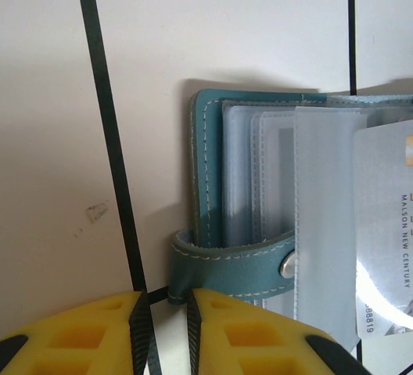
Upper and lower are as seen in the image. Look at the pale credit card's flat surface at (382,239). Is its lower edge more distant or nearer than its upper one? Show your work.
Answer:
Normal (right, down, forward): x=0.39, y=0.16, z=-0.91
Result: more distant
